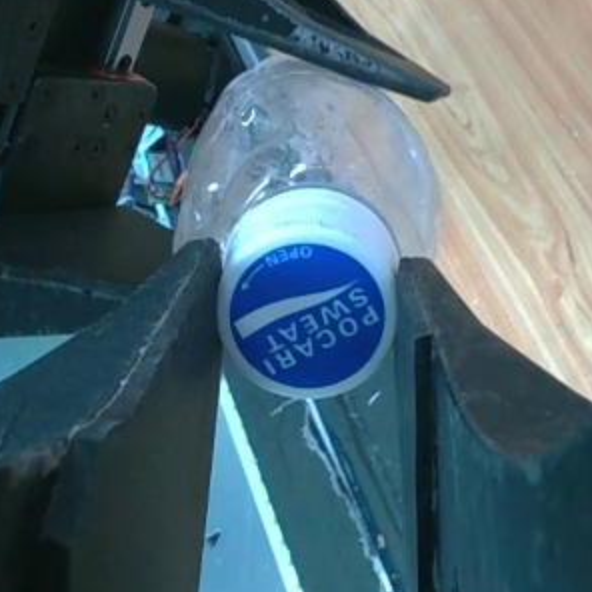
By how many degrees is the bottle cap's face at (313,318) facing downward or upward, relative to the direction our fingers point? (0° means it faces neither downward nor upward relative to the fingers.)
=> 42° up.
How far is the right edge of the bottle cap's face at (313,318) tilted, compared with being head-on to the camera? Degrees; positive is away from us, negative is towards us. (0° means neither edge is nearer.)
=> -2
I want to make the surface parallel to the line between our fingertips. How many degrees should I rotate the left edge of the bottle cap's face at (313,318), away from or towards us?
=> Turn it 1° away from us.
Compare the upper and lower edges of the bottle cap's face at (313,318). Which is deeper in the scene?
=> Lower.
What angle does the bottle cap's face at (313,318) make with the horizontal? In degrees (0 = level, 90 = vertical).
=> 50°.
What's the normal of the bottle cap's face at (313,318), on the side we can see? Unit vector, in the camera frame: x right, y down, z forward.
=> x=-0.05, y=0.29, z=-0.95
